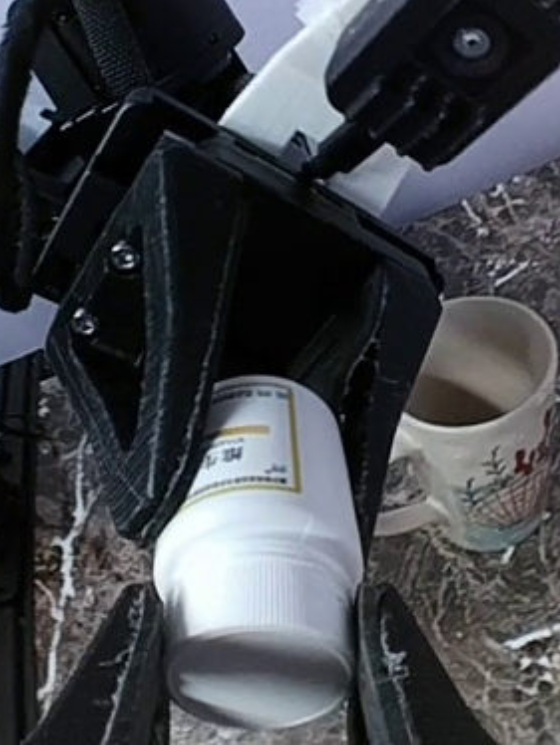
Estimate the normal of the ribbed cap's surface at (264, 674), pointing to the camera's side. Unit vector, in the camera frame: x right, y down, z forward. x=0.01, y=0.41, z=-0.91
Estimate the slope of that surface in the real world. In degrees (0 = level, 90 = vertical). 70°.
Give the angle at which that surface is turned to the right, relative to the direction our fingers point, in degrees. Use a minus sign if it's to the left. -1
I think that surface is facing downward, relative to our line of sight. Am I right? Yes.
